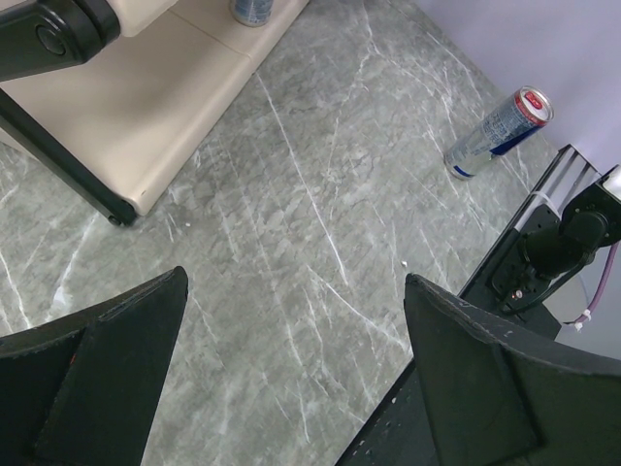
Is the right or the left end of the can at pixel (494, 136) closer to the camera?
right

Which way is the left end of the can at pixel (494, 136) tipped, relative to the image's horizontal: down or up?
down

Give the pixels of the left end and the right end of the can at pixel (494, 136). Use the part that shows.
(449, 171) and (545, 96)

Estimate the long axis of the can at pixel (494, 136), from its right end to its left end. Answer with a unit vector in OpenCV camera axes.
[-0.37, 0.39, 0.84]

